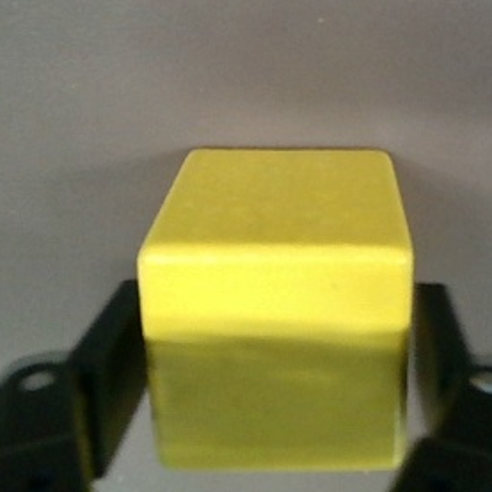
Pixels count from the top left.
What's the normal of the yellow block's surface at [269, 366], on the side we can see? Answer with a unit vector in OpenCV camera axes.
x=-0.10, y=0.48, z=-0.87
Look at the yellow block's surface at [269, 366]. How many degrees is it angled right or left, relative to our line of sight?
Left by 5 degrees
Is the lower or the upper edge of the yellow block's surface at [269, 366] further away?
Lower
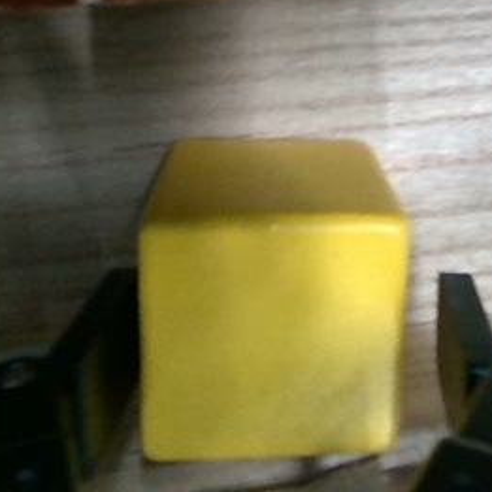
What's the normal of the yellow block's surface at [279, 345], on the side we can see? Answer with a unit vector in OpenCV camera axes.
x=-0.04, y=0.37, z=-0.93
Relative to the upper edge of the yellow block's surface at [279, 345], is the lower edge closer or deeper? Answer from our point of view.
Deeper
